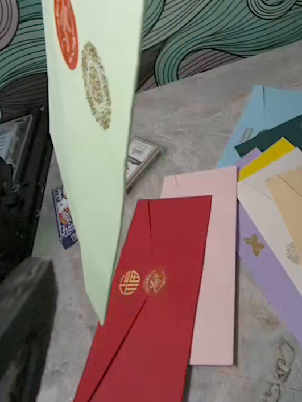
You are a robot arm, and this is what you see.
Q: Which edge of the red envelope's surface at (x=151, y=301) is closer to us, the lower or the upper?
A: the lower edge
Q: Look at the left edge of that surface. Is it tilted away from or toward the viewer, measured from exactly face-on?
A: away from the viewer
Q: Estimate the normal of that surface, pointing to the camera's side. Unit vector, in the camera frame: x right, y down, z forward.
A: x=-0.33, y=-0.62, z=-0.72
